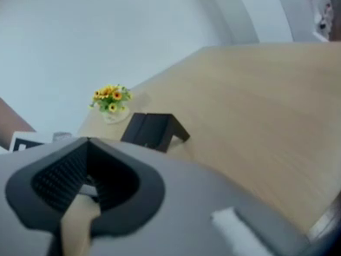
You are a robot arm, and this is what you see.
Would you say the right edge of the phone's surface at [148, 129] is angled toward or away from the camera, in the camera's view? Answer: Toward.
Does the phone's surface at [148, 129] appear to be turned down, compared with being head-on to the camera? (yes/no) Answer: No.
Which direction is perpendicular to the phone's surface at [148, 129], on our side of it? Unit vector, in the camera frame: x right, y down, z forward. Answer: x=-0.41, y=-0.40, z=-0.82
